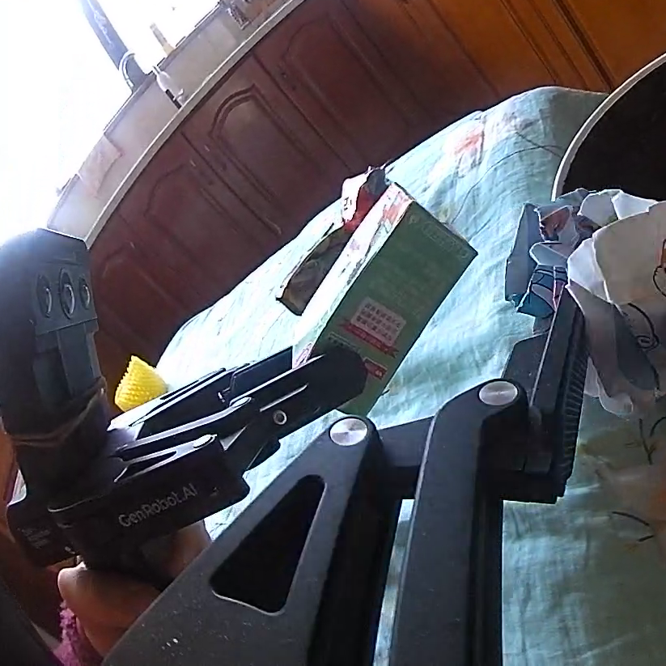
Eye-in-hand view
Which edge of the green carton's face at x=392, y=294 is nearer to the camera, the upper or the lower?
upper

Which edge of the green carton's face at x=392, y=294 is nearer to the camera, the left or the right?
left

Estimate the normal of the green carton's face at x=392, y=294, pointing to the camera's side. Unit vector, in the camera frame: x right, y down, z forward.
[0.18, 0.43, -0.88]

